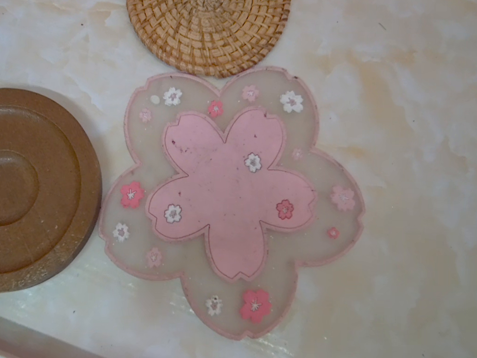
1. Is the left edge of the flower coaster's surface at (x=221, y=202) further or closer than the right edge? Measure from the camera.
Closer.
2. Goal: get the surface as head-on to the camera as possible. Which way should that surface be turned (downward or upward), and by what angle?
Turn it 13 deg down.
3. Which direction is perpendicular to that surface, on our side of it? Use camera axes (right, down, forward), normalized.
[0.26, -0.28, -0.92]
